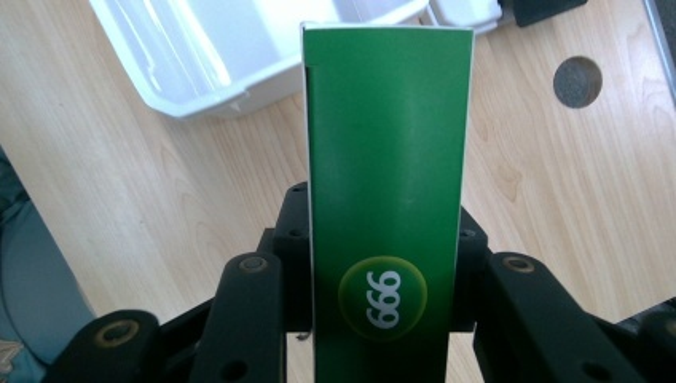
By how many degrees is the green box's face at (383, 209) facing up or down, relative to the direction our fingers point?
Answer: up by 4°
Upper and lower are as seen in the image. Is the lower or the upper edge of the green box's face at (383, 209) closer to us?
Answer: the upper edge
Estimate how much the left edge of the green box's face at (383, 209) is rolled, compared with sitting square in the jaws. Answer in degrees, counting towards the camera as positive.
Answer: -1
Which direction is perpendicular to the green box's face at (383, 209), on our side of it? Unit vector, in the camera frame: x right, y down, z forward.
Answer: (-0.01, 0.24, -0.97)
